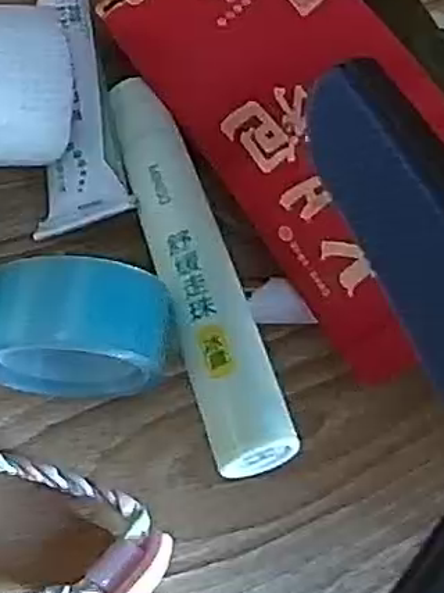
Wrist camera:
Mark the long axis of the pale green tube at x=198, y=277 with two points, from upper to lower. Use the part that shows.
x=125, y=79 and x=266, y=471
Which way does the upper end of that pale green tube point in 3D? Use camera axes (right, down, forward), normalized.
[-0.31, -0.81, 0.50]
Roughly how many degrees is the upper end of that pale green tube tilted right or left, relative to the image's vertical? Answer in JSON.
{"direction": "left", "degrees": 20}
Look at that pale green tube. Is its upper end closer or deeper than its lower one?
Deeper
